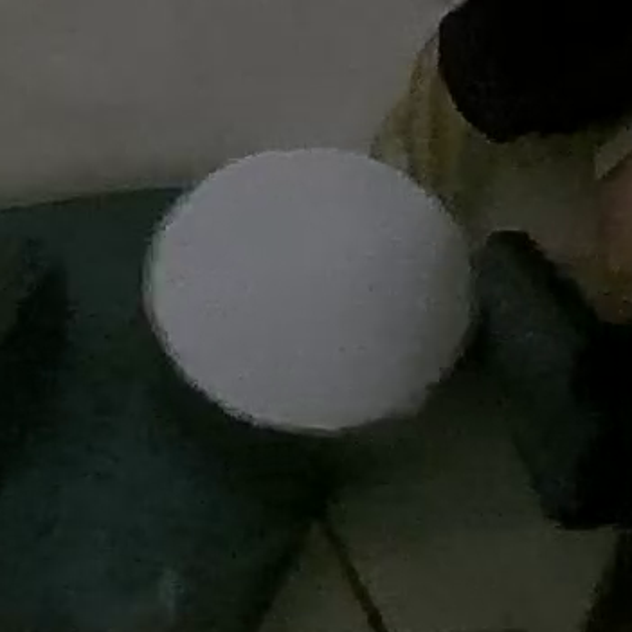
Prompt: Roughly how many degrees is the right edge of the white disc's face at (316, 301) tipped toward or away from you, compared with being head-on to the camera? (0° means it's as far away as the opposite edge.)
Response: 0°

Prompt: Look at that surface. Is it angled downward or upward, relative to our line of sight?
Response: upward

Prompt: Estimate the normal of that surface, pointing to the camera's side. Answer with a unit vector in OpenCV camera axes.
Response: [0.00, -0.43, -0.90]

